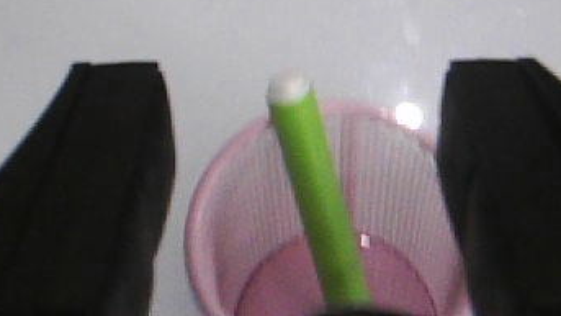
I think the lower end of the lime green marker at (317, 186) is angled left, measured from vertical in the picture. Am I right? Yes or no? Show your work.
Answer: Ends: lower (351, 308); upper (286, 74)
Result: No.
